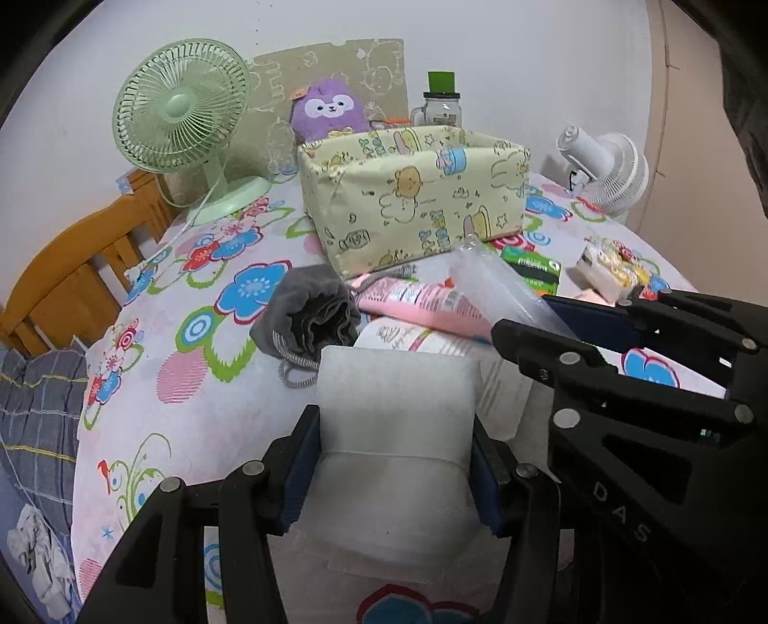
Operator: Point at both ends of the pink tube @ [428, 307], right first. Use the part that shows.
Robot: [493, 327] and [361, 288]
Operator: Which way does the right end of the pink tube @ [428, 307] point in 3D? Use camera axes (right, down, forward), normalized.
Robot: (0.81, 0.26, -0.53)
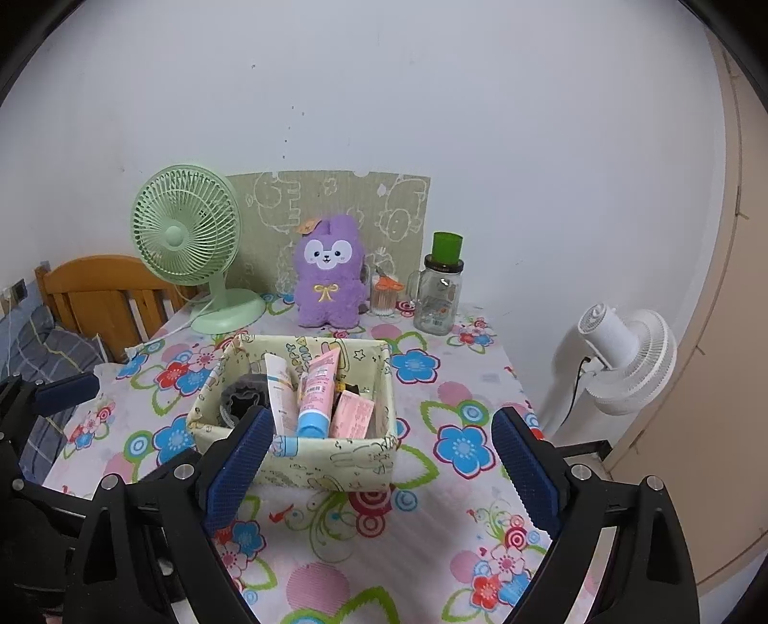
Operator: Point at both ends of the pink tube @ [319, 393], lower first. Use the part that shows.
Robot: [310, 439] and [328, 347]
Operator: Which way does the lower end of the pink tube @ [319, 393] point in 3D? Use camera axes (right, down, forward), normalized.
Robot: (0.07, 0.36, -0.93)
